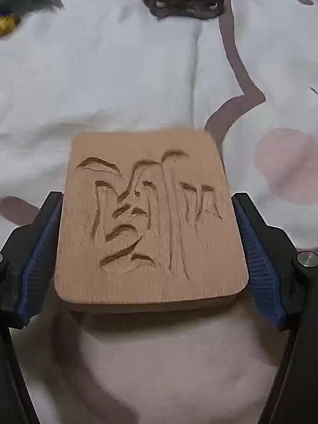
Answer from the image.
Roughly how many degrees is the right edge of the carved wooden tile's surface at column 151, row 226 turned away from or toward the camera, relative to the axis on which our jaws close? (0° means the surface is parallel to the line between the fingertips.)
1 degree toward the camera

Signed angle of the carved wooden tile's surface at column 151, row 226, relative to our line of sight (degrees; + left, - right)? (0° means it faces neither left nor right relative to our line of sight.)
0

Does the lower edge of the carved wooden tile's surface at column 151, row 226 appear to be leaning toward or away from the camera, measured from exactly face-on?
Toward the camera

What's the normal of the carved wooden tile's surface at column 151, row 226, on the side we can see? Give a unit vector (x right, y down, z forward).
[0.02, -0.43, -0.90]

